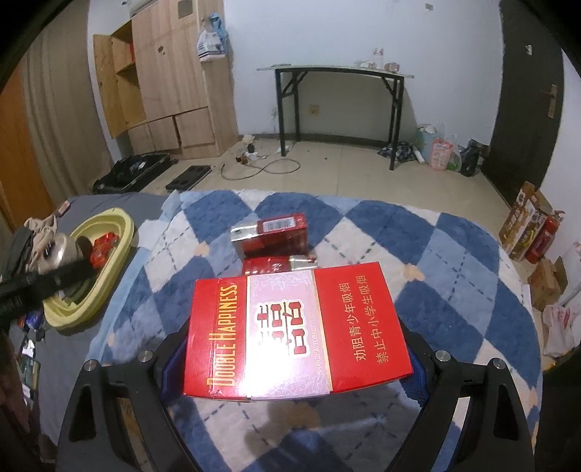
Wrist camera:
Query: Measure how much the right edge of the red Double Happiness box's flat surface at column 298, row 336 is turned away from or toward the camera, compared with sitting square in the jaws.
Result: toward by 3°
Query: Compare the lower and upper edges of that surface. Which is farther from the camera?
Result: upper
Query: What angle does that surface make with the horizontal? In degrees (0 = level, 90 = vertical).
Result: 3°
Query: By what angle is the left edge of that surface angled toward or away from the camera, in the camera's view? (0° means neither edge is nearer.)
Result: away by 2°
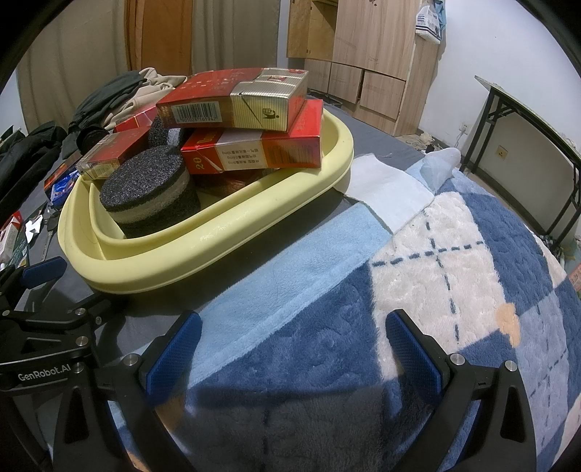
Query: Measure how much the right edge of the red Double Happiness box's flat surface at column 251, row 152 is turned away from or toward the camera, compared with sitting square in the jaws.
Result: toward by 6°
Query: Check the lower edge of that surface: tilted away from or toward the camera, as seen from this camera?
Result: away
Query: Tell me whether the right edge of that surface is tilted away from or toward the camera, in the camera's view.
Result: toward
